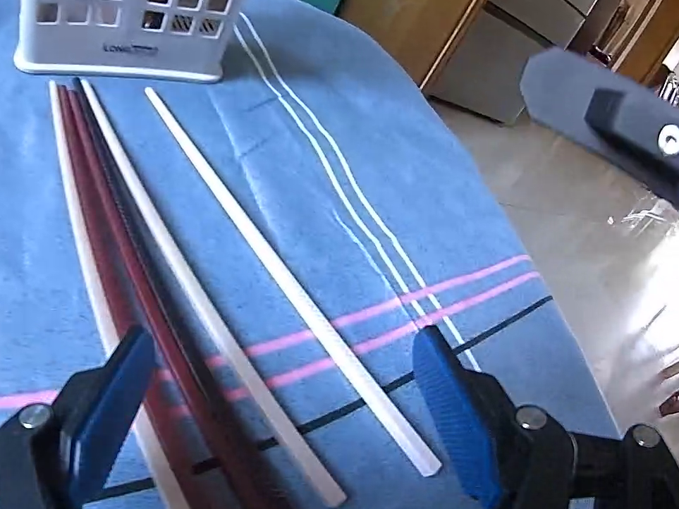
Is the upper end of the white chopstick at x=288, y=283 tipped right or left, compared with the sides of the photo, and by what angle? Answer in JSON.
{"direction": "left", "degrees": 37}
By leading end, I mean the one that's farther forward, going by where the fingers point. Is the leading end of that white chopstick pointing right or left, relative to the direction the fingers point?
left
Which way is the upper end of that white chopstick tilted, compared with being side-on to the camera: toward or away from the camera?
away
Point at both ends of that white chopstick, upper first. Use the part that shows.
x=146, y=88 and x=435, y=473
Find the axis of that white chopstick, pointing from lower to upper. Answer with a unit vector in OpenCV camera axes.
(-0.61, -0.75, 0.25)
